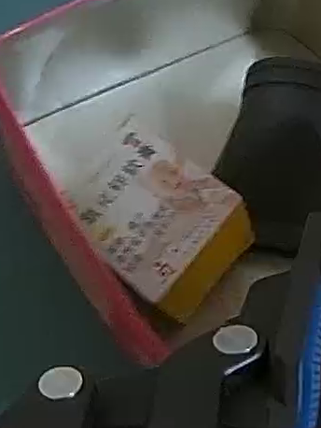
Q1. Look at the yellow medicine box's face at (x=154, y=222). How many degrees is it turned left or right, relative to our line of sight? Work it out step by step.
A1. Normal (right, down, forward): x=-0.21, y=-0.34, z=-0.92
Result: left by 14°

